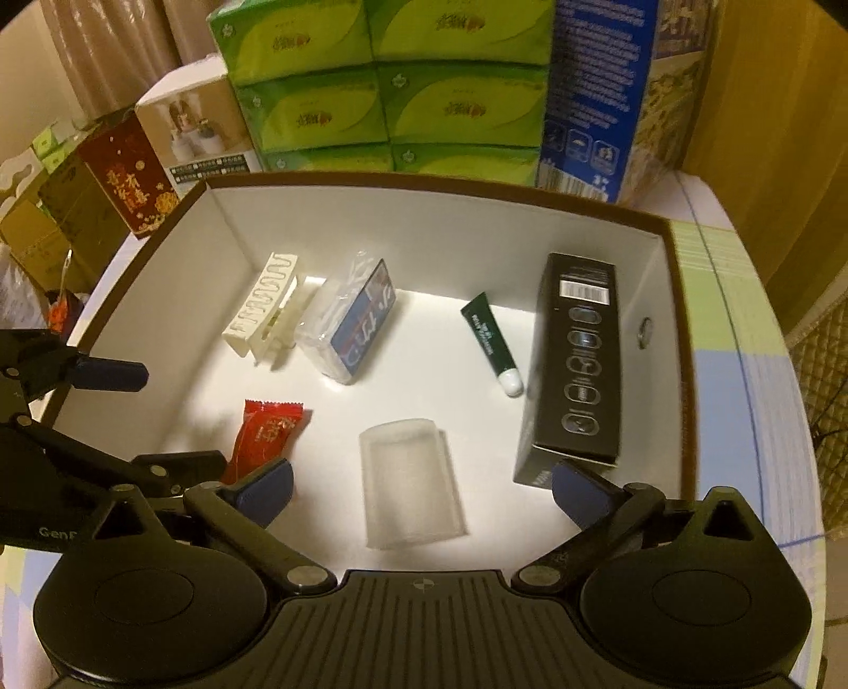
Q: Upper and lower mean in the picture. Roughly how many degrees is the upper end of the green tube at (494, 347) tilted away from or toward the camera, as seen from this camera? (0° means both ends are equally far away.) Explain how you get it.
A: Ends: upper (471, 297); lower (517, 397)
Axis, lower to upper (right, down, forward): x=-0.30, y=-0.81, z=0.51
Result: Away by 27°.
